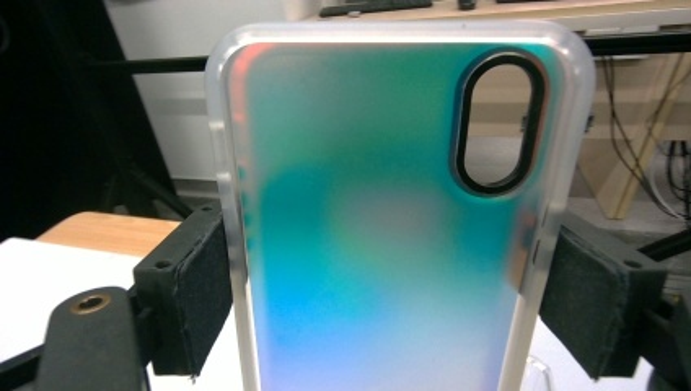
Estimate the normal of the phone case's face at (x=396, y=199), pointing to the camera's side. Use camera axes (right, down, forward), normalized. x=-0.05, y=0.36, z=-0.93
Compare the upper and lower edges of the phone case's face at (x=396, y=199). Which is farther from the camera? lower
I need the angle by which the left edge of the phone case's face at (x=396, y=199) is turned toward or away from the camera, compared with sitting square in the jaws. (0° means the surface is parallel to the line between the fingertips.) away by 3 degrees
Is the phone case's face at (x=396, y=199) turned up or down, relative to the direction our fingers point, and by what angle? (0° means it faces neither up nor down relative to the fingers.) down by 4 degrees
